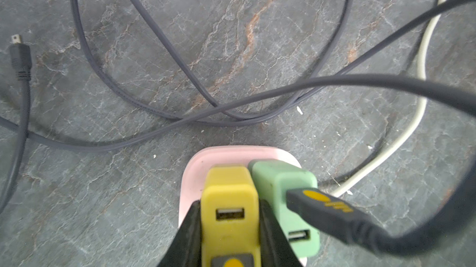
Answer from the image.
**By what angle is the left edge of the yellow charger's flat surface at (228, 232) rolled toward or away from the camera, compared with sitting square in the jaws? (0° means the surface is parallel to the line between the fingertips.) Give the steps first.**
Normal (right, down, forward): [0.11, 0.04, -0.99]
Line between the fingertips: [1.00, 0.01, 0.04]
Result: 4° toward

